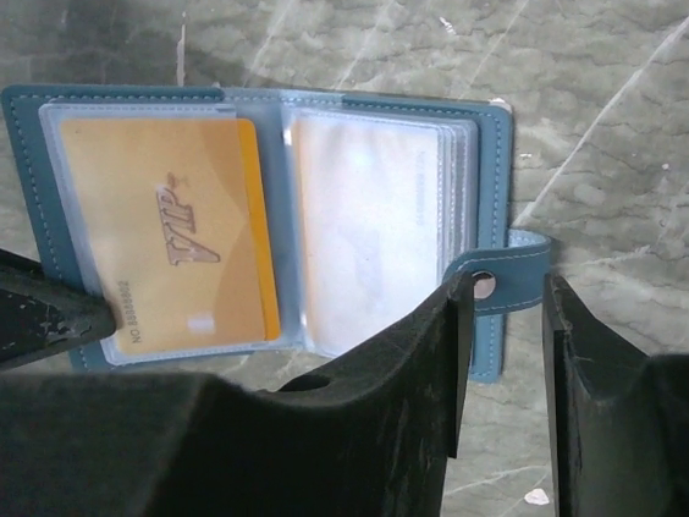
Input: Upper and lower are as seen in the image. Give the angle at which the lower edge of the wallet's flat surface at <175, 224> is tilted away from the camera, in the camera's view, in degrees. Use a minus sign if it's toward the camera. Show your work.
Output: Normal (right, down, forward): [-0.04, 0.40, -0.92]
Result: 21
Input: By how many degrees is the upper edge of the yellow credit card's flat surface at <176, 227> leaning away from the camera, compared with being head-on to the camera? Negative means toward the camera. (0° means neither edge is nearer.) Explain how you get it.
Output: Normal (right, down, forward): [-0.03, 0.41, -0.91]
Result: -22
